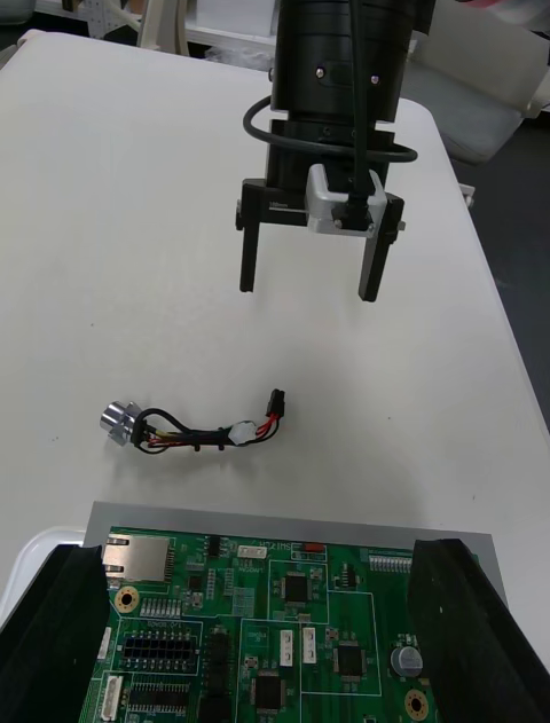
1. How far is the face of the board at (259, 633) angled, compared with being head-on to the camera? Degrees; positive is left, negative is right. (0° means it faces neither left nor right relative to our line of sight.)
-8
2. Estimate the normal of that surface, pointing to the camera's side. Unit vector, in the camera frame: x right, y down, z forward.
(0.17, -0.56, -0.81)
